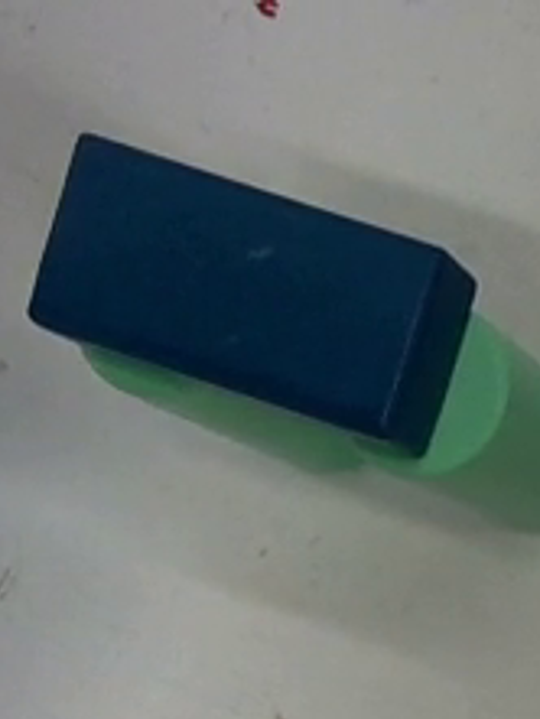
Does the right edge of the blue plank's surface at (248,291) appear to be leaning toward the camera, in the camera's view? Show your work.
Normal (right, down, forward): [-0.47, -0.26, -0.84]
Result: yes
